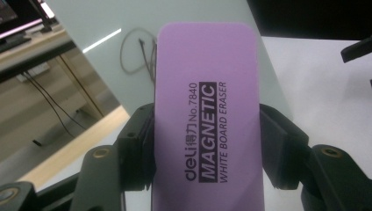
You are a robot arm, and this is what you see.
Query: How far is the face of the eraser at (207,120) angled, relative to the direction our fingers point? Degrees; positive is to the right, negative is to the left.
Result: 1
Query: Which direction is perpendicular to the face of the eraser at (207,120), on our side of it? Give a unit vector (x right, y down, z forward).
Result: [0.02, -0.10, -0.99]
